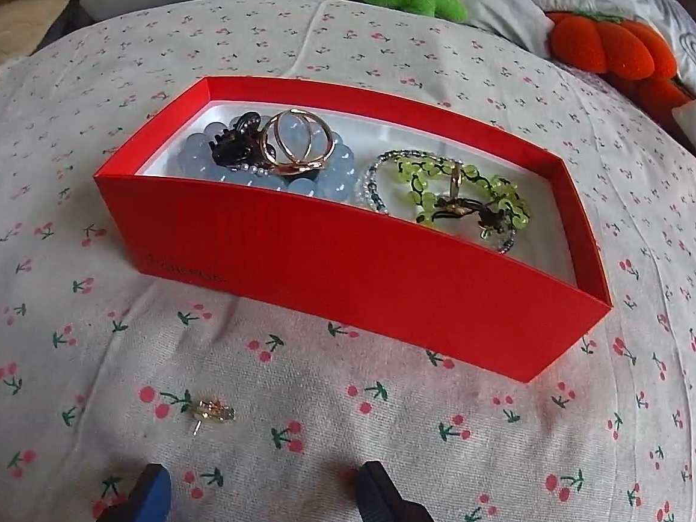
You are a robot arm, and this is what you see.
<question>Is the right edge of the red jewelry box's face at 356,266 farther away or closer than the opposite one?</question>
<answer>Closer</answer>
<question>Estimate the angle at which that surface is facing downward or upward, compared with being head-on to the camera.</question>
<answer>45 deg down</answer>
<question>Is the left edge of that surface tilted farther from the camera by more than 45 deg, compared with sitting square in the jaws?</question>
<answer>No</answer>
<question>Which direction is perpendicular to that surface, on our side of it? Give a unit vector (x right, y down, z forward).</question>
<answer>x=-0.22, y=0.68, z=-0.70</answer>
